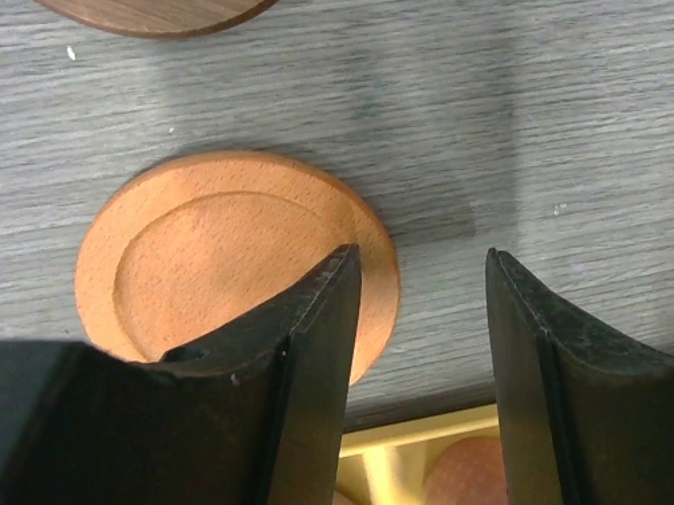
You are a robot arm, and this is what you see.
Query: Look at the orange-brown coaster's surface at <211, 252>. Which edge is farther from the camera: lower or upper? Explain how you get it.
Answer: Normal (right, down, forward): [0.03, 0.45, -0.89]
Result: lower
